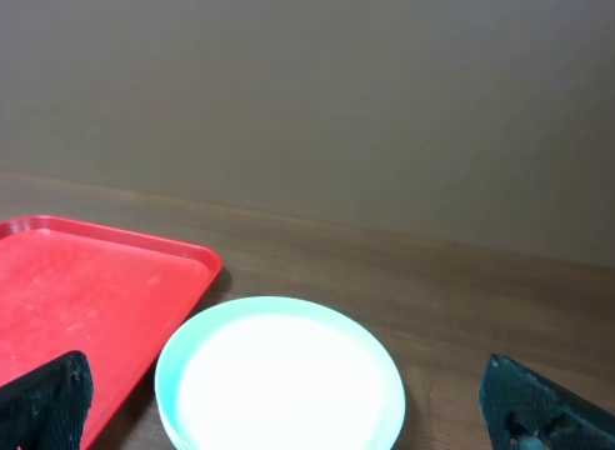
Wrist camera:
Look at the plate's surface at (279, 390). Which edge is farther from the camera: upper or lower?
Upper
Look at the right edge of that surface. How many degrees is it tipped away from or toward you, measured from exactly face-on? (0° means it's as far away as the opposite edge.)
7 degrees away
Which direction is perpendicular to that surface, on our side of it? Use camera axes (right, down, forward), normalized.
x=0.12, y=-0.88, z=-0.46
